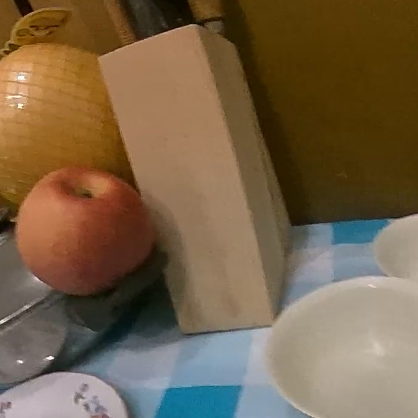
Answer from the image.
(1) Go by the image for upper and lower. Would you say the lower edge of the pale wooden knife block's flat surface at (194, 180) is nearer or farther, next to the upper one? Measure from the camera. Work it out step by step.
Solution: Normal (right, down, forward): [-0.25, 0.21, -0.95]
Result: farther
